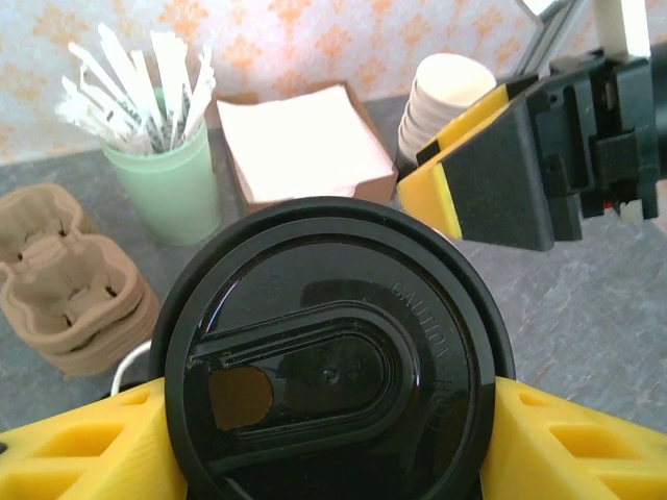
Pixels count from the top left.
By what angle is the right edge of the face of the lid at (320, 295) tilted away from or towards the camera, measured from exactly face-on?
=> 0 degrees
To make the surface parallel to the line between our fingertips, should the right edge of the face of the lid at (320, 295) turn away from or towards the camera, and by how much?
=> turn it towards the camera by 3 degrees
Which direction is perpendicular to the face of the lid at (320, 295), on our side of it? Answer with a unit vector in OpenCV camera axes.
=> [0.03, -0.24, -0.97]
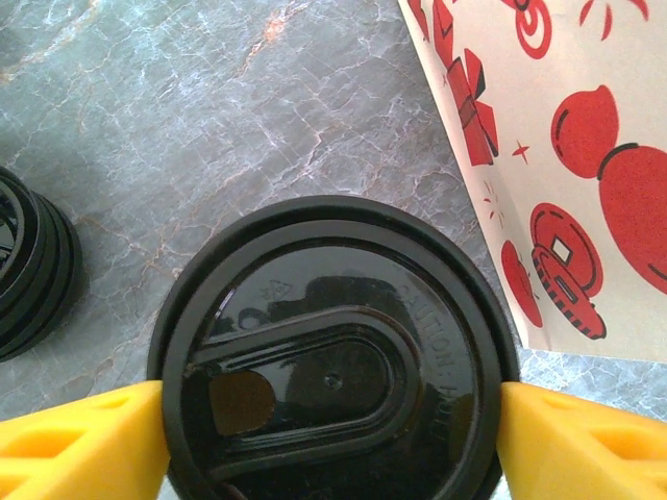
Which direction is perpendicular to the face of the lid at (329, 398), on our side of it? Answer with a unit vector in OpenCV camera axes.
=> [0.02, -0.13, -0.99]
